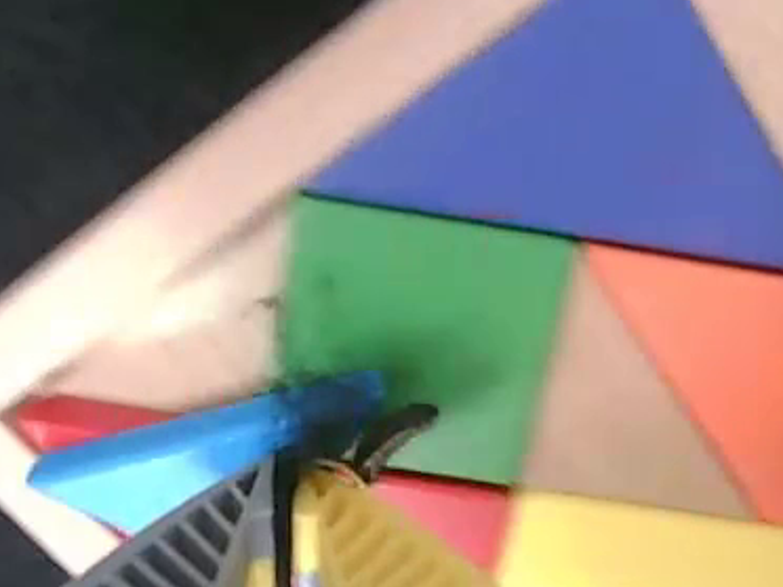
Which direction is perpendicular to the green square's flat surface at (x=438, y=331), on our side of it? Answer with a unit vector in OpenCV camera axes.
(0.02, 0.38, -0.92)
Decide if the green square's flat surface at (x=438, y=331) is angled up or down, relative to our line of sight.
down
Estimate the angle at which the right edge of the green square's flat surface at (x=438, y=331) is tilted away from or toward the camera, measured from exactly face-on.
4° away from the camera
